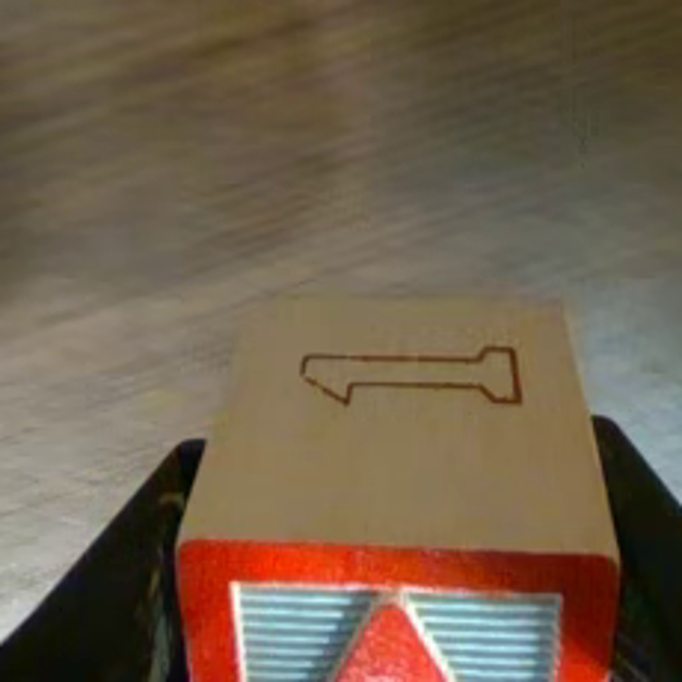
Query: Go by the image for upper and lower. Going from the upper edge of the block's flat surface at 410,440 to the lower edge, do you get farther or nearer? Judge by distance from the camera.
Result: Nearer.
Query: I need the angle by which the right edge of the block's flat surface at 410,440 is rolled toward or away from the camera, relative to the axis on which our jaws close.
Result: 0°.
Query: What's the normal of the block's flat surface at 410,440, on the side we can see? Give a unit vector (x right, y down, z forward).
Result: [-0.01, -0.78, -0.63]
